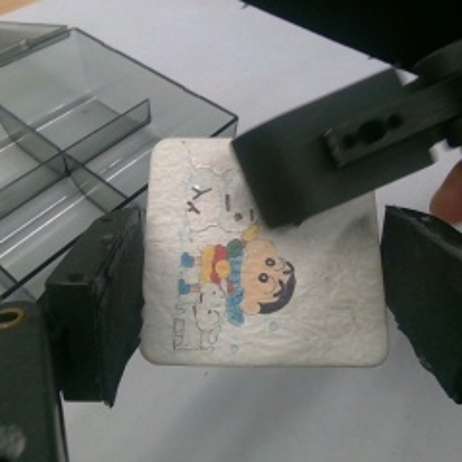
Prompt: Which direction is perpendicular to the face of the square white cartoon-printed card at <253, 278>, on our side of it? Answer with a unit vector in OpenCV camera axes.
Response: [0.00, -0.28, -0.96]

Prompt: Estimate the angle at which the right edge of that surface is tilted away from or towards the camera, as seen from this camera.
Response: Away from the camera by 3 degrees

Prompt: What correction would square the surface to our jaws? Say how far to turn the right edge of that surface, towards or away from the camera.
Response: Turn it away from the camera by 1 degree

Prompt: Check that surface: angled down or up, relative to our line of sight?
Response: Up

